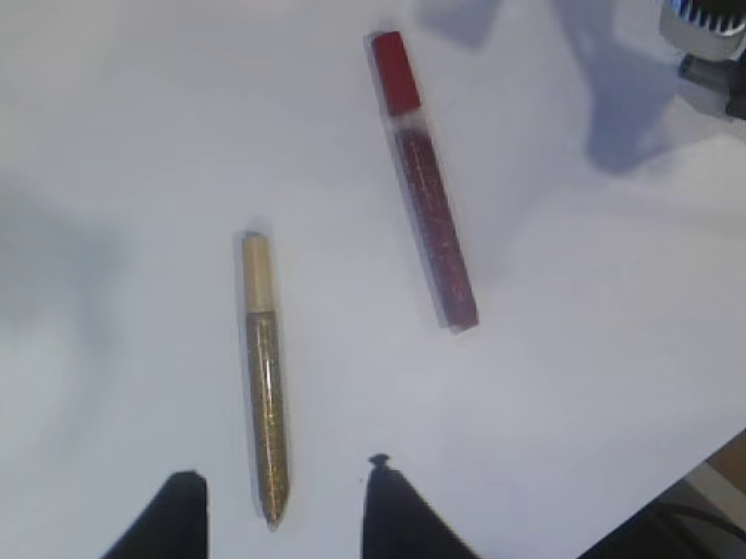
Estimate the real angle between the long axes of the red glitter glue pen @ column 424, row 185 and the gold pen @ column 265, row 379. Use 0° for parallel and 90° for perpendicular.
13 deg

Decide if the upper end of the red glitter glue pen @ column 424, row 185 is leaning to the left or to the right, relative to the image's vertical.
To the left

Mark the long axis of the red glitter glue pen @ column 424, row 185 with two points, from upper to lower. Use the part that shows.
column 383, row 33 and column 464, row 329

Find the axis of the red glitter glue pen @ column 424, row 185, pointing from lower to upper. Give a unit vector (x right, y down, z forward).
x=-0.28, y=-0.96, z=-0.09

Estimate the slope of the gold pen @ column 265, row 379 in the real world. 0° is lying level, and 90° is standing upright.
0 deg

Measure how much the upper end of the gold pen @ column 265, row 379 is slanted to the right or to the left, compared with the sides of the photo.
5 deg to the left

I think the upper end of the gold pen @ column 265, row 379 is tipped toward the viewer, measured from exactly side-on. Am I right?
Yes

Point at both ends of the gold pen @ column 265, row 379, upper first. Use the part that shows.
column 254, row 233 and column 277, row 529

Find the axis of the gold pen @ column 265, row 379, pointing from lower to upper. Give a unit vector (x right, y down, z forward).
x=-0.06, y=-1.00, z=-0.08

